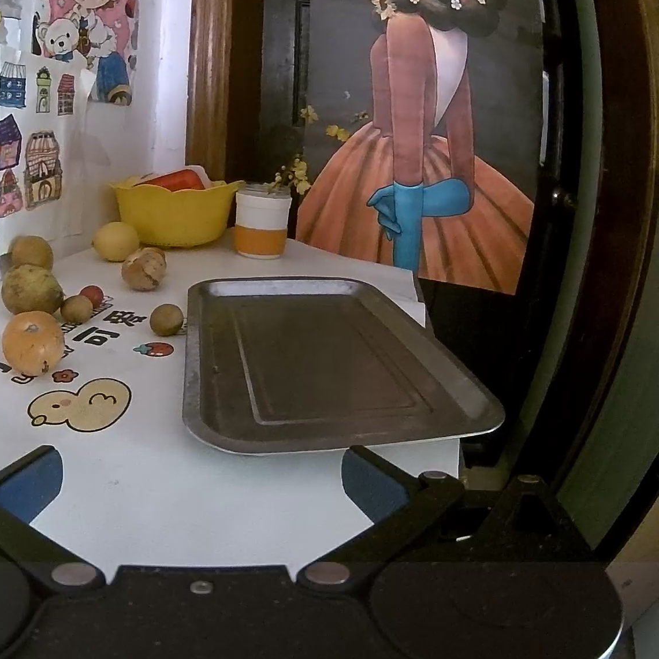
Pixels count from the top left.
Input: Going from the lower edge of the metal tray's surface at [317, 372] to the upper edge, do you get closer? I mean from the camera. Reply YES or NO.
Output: NO
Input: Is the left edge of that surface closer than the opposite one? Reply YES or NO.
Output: YES
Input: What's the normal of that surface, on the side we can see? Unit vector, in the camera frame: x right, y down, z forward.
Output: x=0.11, y=-0.92, z=-0.38
